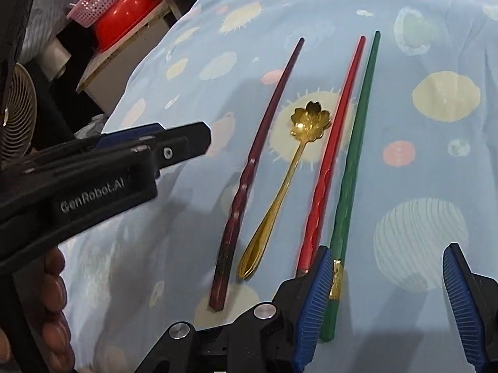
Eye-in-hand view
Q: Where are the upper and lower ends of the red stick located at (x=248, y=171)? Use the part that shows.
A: (x=303, y=38) and (x=215, y=311)
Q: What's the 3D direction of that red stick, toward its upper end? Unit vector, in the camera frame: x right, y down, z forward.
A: x=0.27, y=-0.87, z=0.41
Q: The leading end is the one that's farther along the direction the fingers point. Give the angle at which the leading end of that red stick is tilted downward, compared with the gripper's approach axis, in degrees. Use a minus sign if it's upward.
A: -45
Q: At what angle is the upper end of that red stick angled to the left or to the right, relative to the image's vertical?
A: 18 deg to the right
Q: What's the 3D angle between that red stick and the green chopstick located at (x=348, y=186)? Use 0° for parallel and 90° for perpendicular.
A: 1 deg
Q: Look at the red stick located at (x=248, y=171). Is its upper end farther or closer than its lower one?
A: farther
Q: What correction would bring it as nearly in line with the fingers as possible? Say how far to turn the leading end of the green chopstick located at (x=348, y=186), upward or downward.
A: turn it 44 deg downward
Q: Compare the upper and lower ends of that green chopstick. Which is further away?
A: the upper end
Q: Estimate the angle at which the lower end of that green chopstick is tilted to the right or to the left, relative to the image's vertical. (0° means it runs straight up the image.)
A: 9 deg to the left
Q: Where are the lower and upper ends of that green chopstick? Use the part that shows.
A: (x=328, y=342) and (x=377, y=30)
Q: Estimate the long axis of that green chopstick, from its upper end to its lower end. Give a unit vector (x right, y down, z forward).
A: x=-0.29, y=0.87, z=-0.41
